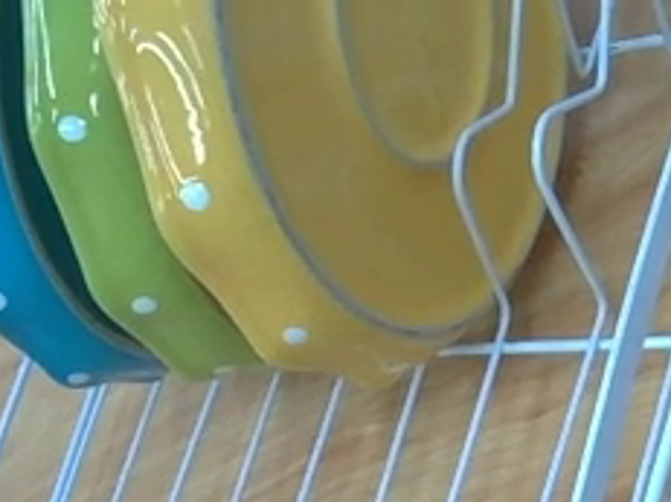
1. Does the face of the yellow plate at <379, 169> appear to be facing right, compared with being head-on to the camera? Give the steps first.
Normal (right, down, forward): [0.78, -0.04, -0.62]
Result: yes
